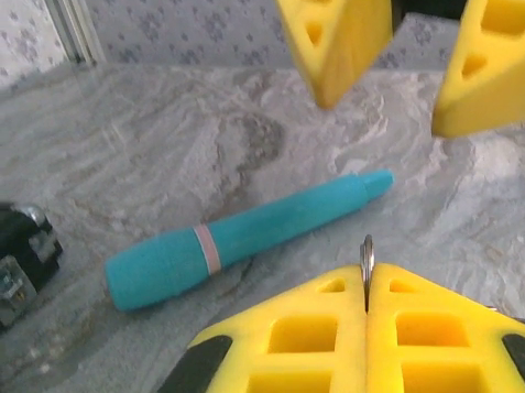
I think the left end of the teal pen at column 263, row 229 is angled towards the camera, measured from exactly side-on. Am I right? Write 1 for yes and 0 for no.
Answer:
1
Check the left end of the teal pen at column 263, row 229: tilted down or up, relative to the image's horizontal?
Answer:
Down
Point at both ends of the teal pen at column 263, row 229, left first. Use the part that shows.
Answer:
column 108, row 289 and column 393, row 177
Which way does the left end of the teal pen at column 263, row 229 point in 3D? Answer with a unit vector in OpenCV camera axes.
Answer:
x=-0.91, y=0.31, z=-0.27
